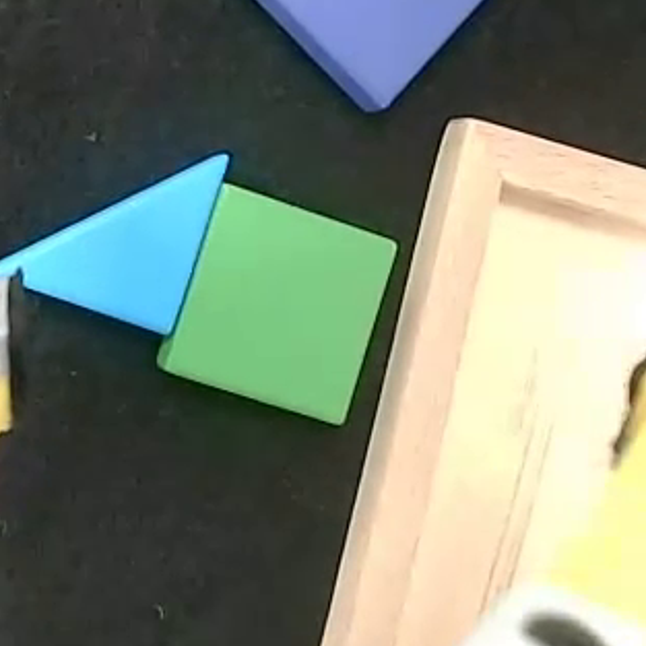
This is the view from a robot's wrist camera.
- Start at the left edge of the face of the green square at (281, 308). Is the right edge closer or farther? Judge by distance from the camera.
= Farther
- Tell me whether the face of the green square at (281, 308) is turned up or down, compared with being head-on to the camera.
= Down
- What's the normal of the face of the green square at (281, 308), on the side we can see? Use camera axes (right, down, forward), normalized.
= [0.40, 0.14, -0.91]
